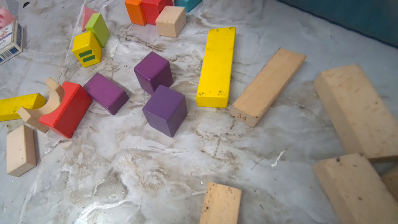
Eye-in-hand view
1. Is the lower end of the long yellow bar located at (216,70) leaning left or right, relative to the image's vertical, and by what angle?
Left by 6 degrees
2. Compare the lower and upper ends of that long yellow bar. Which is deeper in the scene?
Upper
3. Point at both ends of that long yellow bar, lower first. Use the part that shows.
(212,107) and (220,27)
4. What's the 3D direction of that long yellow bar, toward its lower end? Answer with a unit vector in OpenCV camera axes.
[-0.09, 0.82, -0.56]
